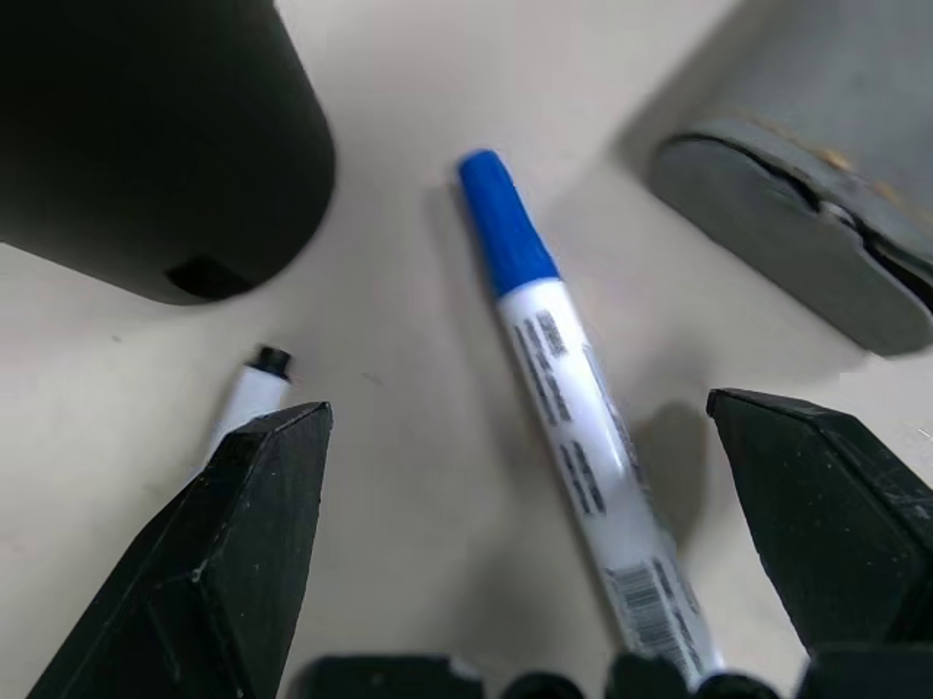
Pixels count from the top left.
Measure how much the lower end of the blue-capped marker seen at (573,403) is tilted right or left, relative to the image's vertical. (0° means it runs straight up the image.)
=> 22 degrees right
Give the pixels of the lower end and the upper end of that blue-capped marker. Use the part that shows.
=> (686,689) and (473,153)
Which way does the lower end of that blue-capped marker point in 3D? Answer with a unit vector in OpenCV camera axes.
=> x=0.33, y=0.91, z=-0.25
